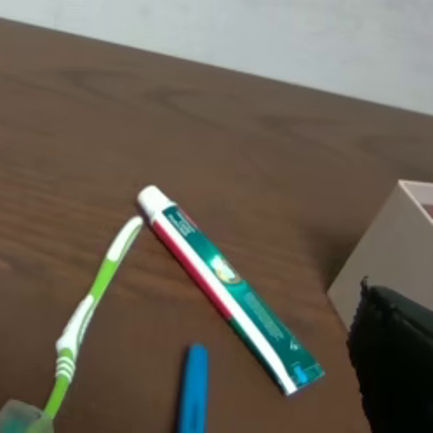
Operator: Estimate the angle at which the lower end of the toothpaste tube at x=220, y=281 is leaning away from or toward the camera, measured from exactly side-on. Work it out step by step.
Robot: Ends: lower x=309, y=386; upper x=142, y=190
Axis, upper to lower (right, down, forward): [0.62, 0.68, -0.38]
Result: Toward by 19°.
